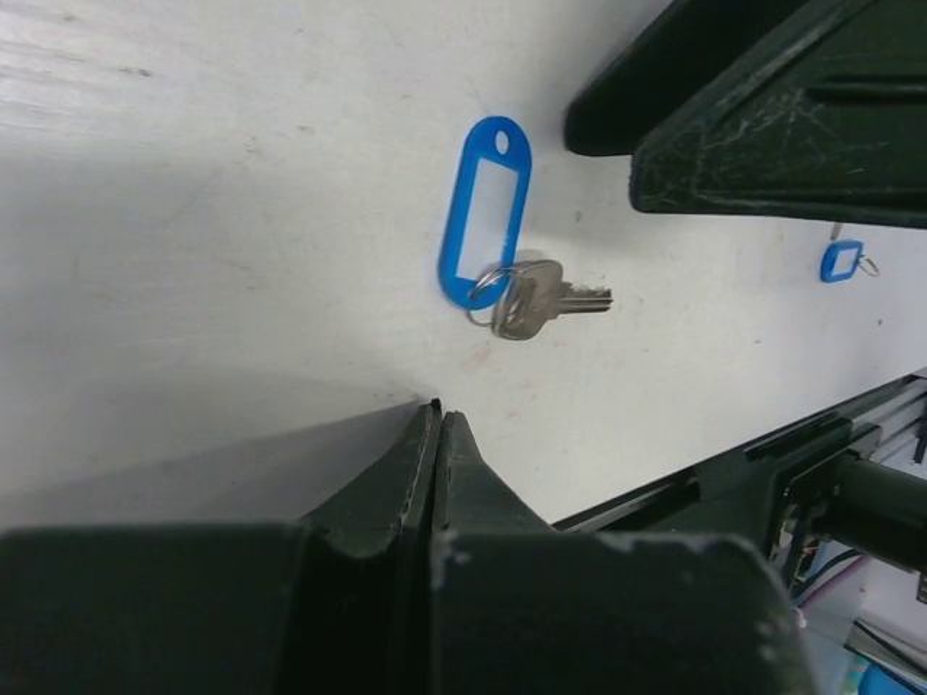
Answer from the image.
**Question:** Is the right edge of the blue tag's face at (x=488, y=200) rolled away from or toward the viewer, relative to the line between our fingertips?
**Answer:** away

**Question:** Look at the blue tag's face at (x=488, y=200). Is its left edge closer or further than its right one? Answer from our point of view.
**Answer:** closer

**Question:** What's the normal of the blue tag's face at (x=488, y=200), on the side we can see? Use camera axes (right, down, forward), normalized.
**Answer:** x=0.64, y=0.23, z=-0.74

